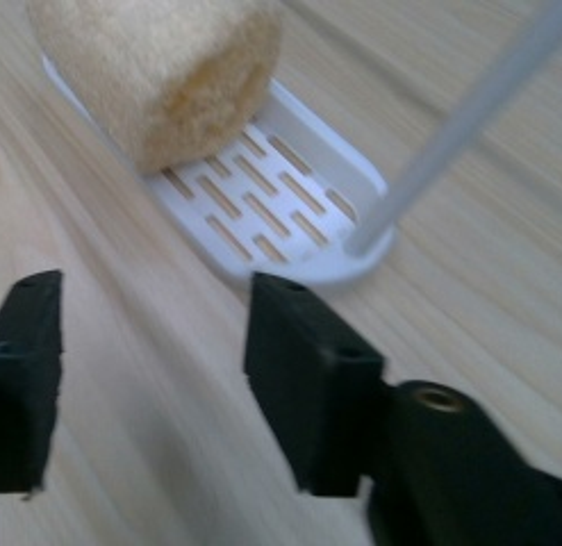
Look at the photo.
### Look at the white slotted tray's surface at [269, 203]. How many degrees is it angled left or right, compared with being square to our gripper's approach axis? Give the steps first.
Normal (right, down, forward): (0.31, -0.46, -0.83)
Fingers: (-0.32, -0.31, 0.90)
Result: Right by 1°

